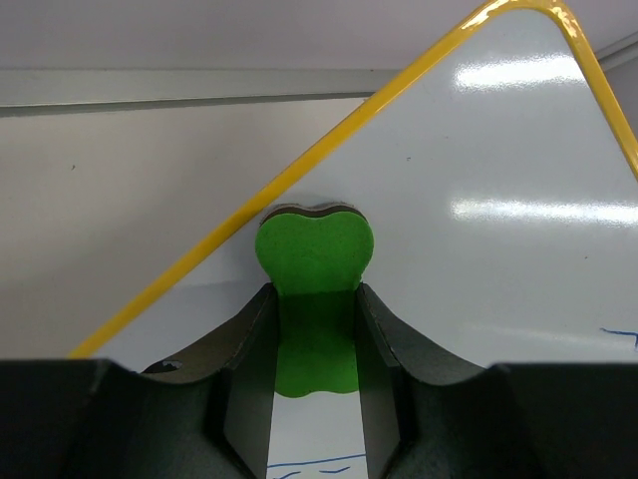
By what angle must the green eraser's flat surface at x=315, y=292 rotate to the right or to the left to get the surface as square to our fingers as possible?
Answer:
Turn it left by 4°
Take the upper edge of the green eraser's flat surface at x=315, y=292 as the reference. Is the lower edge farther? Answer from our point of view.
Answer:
Yes
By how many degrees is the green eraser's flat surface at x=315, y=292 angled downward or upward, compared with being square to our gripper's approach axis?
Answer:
Up by 28°
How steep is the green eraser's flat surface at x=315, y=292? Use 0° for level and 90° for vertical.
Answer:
42°
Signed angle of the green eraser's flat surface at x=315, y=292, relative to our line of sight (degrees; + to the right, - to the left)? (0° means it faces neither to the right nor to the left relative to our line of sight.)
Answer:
3
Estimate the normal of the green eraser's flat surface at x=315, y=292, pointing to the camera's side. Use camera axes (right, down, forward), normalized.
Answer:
[0.06, 0.37, -0.93]
